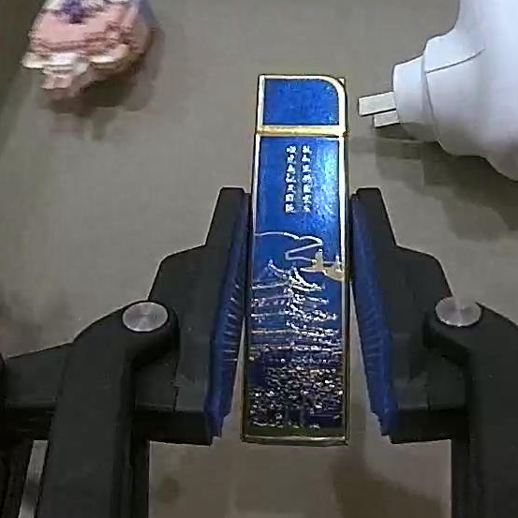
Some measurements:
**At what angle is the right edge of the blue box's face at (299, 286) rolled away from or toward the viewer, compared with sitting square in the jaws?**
0 deg.

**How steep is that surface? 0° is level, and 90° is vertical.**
15 deg.

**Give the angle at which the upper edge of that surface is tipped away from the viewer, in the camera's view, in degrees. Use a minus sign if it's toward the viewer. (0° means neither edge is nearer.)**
5

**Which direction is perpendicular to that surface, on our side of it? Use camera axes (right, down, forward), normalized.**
x=-0.05, y=-0.14, z=-0.99

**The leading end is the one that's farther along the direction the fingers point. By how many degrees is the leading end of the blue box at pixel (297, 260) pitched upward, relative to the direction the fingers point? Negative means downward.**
47

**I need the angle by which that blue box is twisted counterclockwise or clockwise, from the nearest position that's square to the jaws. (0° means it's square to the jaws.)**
0 deg.

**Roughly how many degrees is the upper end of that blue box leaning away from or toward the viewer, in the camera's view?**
9 deg away.

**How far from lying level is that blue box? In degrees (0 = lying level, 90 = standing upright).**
7 deg.

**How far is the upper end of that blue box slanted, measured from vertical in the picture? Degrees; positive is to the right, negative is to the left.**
0

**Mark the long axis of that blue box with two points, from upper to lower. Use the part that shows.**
(298, 76) and (297, 442)

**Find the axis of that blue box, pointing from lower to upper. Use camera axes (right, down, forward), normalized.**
x=0.02, y=-0.99, z=0.15

